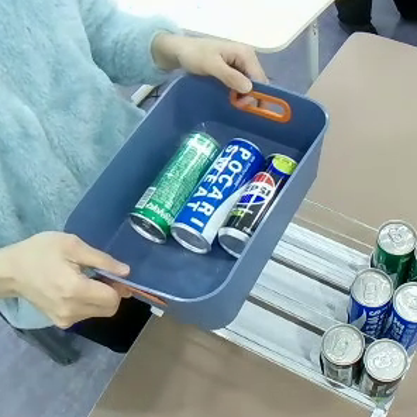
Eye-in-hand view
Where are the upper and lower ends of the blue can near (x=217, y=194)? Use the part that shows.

(x=251, y=142) and (x=184, y=247)

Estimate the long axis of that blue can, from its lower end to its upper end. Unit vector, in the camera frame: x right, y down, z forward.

(0.50, -0.79, 0.35)

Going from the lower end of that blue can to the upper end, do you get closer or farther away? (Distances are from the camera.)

farther away

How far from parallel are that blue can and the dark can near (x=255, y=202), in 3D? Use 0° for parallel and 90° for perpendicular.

5°

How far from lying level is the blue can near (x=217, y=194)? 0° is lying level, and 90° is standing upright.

4°

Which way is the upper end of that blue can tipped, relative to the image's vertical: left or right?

right

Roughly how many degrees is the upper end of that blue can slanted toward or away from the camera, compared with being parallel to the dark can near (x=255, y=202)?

4° toward

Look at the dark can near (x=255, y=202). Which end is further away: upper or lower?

upper

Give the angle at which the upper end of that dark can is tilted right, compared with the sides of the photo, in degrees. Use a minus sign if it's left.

33

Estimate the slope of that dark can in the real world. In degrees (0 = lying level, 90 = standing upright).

1°

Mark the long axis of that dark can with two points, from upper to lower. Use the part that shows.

(x=287, y=155) and (x=225, y=250)

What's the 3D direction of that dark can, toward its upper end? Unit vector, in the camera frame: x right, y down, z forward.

(0.51, -0.75, 0.42)

